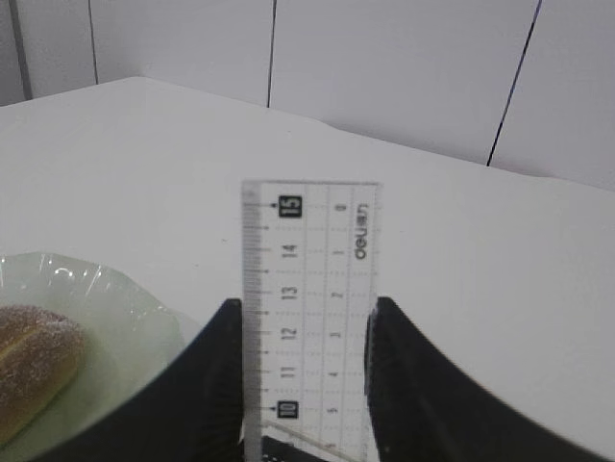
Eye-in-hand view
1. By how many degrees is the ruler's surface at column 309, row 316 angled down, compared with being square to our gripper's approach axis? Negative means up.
-14
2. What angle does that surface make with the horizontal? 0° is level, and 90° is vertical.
72 degrees
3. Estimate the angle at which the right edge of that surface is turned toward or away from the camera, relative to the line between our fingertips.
toward by 1 degree
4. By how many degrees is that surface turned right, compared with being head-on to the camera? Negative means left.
1
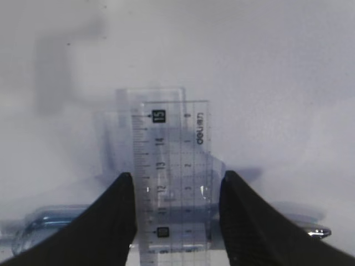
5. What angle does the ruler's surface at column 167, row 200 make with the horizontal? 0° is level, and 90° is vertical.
6 degrees
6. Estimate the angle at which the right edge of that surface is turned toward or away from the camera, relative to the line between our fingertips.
away by 3 degrees
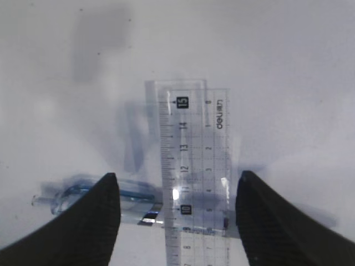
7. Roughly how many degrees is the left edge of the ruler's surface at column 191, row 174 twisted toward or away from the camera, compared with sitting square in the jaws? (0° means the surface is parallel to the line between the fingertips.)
away by 4 degrees
